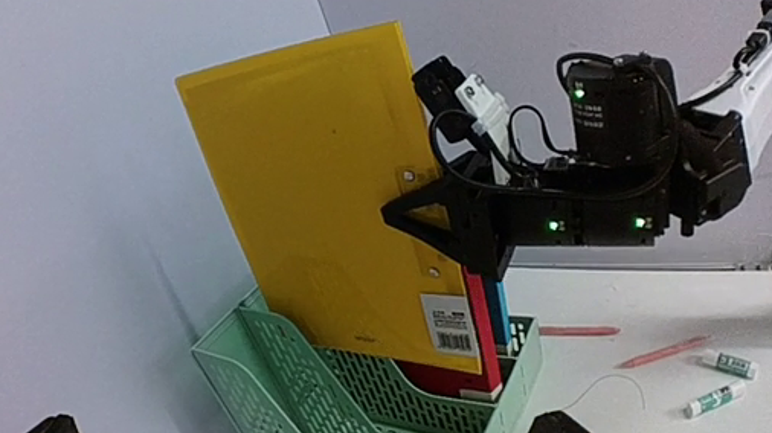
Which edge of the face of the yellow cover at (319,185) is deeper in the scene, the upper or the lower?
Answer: the lower edge
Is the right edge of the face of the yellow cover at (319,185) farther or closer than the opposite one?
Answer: closer
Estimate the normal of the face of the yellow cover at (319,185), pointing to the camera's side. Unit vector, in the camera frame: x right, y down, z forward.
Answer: x=-0.42, y=0.50, z=-0.75
